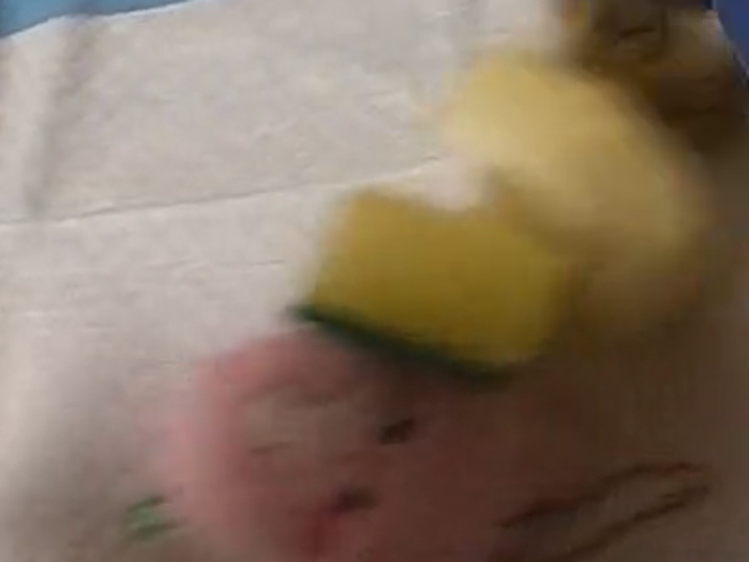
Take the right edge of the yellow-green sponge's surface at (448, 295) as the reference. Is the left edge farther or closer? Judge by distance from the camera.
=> Farther.
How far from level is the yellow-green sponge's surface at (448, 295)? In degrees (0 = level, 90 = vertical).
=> 33 degrees.
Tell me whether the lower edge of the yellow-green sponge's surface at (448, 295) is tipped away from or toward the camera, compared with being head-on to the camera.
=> Away.
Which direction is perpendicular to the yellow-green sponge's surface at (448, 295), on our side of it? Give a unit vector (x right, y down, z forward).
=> [-0.25, 0.19, -0.95]
